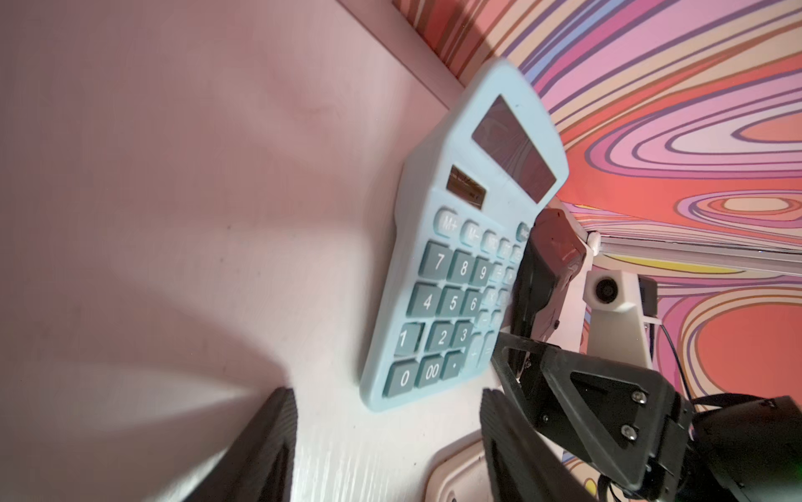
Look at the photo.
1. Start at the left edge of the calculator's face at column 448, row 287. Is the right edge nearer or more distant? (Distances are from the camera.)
More distant.
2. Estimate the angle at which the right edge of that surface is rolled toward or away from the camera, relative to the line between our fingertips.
Away from the camera by 41°.
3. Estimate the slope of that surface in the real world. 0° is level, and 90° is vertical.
10°.
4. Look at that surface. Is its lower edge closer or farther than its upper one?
Farther.
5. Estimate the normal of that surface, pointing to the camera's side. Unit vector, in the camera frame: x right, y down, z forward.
x=0.66, y=0.26, z=-0.71
